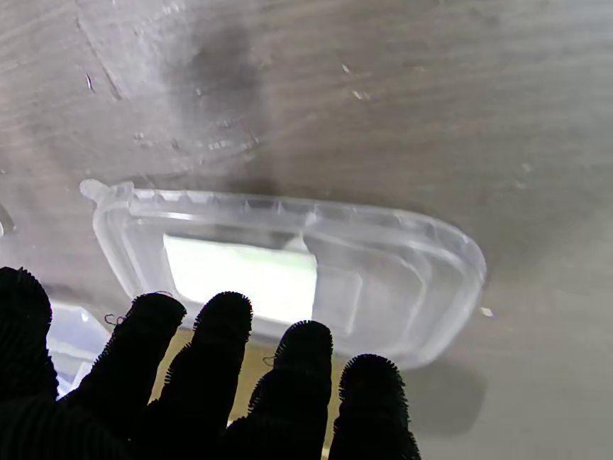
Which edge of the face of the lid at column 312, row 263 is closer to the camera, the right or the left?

right

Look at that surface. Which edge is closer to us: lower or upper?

upper

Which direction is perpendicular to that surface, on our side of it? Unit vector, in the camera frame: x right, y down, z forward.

x=-0.13, y=0.73, z=-0.67

